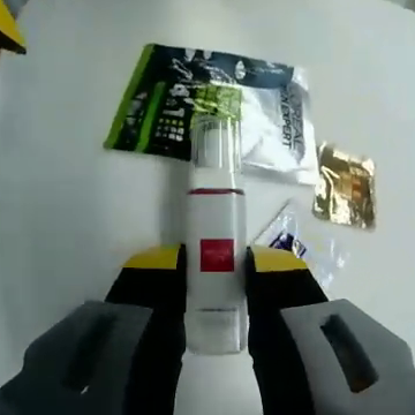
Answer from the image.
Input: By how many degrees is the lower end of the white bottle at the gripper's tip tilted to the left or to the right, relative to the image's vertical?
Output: 0 degrees
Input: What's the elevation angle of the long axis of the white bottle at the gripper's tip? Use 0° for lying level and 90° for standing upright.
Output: 3 degrees
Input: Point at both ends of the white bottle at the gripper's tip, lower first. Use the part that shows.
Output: (215,354) and (217,117)
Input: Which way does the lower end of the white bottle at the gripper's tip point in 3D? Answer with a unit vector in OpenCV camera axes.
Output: x=-0.02, y=0.99, z=-0.17
